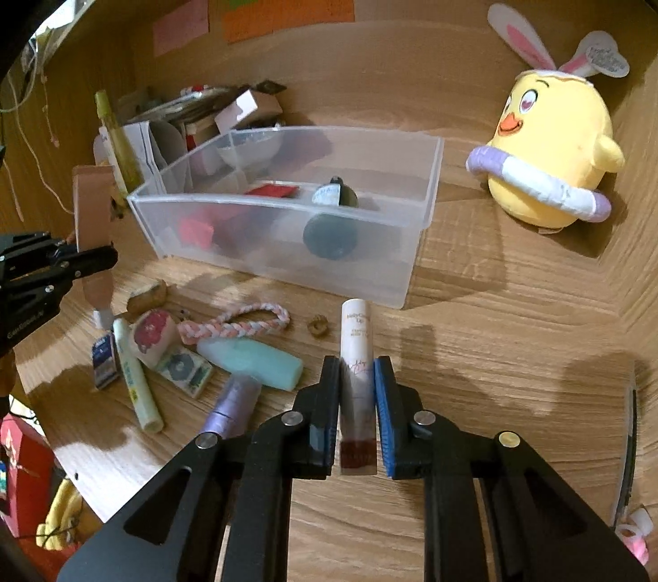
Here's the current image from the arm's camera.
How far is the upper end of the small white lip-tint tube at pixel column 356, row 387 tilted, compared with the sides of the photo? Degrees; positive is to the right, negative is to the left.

-1

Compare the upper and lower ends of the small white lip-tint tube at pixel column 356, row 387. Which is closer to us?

The lower end

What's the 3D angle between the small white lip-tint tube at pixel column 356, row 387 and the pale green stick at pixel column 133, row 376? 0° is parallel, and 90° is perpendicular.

45°

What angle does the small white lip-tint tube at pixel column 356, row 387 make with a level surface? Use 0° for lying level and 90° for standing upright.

1°

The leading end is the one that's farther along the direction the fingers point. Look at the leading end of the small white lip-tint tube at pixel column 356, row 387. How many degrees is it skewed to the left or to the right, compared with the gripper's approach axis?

To the left by 1°

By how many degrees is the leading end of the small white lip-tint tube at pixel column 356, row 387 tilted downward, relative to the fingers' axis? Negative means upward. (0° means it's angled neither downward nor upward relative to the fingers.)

-35

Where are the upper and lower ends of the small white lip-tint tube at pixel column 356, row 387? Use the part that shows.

column 354, row 298 and column 358, row 475

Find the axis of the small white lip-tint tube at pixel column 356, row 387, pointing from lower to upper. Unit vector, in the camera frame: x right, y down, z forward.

(0.04, -0.75, 0.66)

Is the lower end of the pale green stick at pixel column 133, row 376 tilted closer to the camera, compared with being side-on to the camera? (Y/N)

Y

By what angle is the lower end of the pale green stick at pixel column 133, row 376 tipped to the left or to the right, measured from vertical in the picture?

To the right by 18°

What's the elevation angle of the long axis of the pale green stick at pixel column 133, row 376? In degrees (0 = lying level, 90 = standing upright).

1°

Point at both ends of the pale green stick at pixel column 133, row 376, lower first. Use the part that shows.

column 156, row 433 and column 117, row 317

